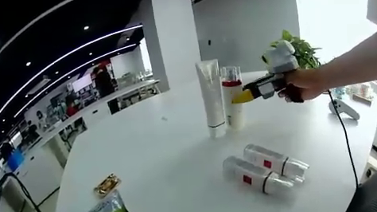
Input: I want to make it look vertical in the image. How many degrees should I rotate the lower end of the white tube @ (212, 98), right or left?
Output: Turn it 9 degrees left.
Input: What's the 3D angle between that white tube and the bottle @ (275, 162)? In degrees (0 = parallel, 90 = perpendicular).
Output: 89 degrees.
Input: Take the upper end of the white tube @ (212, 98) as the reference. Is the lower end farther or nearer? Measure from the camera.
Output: Farther.
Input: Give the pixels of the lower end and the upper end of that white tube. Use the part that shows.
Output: (218, 137) and (206, 60)
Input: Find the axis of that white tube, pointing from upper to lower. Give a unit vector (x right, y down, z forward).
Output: (0.21, 0.94, 0.26)
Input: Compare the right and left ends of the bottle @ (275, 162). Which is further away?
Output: Left.
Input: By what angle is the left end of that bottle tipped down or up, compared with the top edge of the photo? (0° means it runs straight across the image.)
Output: 22 degrees up.
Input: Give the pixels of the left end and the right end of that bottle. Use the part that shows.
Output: (243, 150) and (305, 175)
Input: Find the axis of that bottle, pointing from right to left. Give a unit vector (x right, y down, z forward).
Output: (-0.65, -0.08, 0.76)
